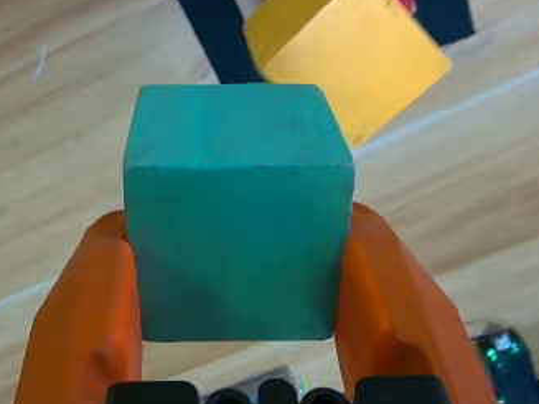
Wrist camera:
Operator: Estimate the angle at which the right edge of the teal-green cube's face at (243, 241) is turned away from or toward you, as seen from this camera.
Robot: 2° away from me
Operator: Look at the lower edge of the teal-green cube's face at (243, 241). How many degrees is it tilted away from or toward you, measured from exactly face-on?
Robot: 33° away from me
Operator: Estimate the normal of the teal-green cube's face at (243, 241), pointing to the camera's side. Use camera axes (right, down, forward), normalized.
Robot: [0.07, 0.50, -0.86]
